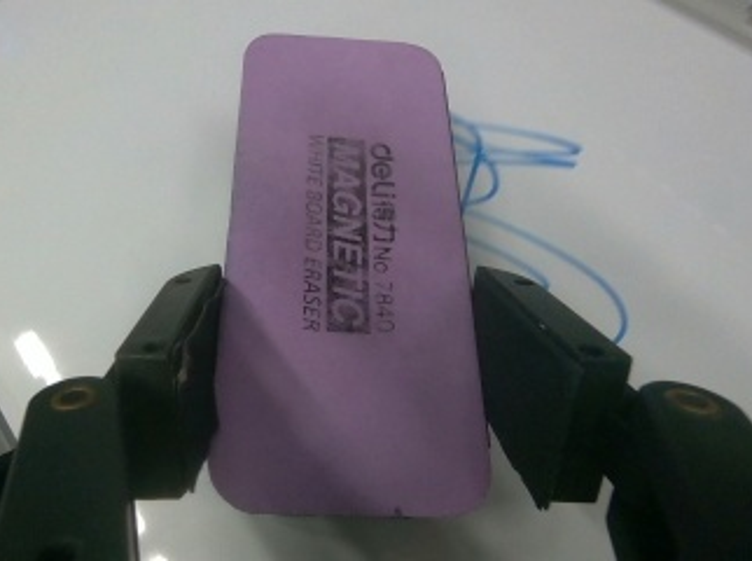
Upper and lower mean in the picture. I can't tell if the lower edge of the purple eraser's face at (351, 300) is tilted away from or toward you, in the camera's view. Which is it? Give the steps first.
Normal (right, down, forward): [0.16, -0.33, -0.93]
Result: Toward me
